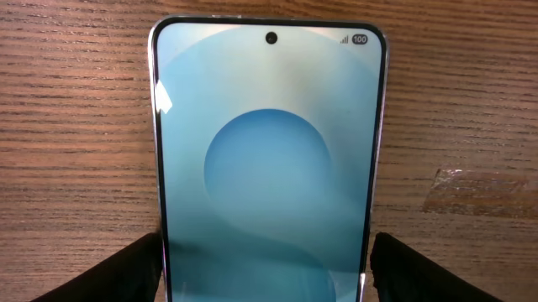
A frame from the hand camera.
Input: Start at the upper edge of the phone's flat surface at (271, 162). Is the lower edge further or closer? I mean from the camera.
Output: Further
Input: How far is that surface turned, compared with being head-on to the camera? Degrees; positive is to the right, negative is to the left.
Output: 3
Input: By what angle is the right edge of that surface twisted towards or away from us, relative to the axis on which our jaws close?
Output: 2° away
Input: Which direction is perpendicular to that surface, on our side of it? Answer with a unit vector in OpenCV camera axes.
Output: (0.04, 0.19, -0.98)
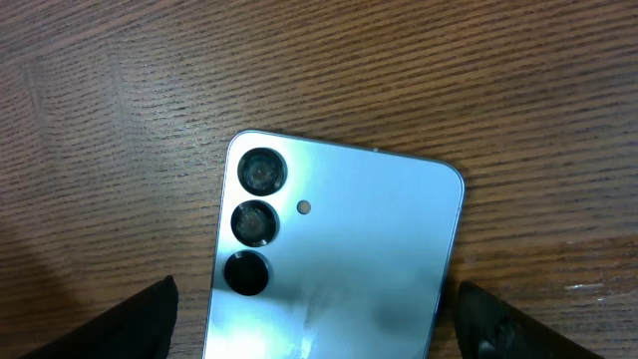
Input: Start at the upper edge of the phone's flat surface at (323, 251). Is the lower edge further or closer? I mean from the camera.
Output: Further
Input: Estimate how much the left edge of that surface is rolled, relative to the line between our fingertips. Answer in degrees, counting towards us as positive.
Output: -8
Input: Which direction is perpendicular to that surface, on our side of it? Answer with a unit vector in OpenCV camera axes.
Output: (-0.13, 0.08, -0.99)
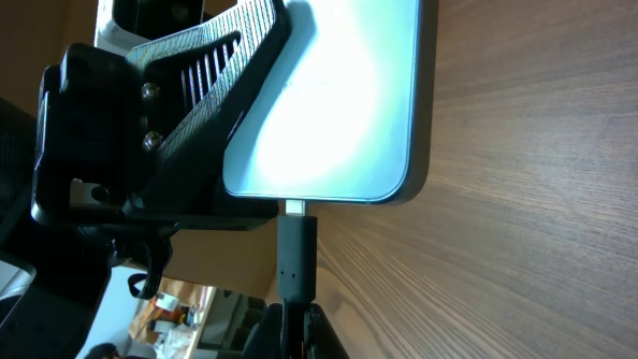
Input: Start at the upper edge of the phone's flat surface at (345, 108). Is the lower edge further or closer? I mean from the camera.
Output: Closer
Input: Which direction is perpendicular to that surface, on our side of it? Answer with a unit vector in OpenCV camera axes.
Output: (-0.64, -0.12, -0.76)
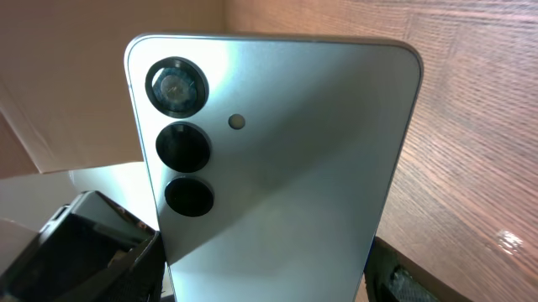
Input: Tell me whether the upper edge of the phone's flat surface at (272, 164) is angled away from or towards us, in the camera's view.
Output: Towards
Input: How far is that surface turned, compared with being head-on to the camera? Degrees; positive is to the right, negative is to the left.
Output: -3
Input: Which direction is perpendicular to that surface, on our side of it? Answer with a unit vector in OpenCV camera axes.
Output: (-0.06, 0.44, -0.90)
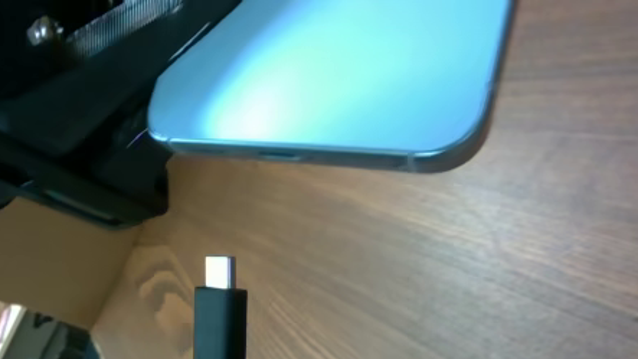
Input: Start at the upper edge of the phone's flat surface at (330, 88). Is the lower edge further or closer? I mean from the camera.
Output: Closer
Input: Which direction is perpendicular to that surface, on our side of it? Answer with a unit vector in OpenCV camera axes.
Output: (-0.30, -0.35, -0.89)
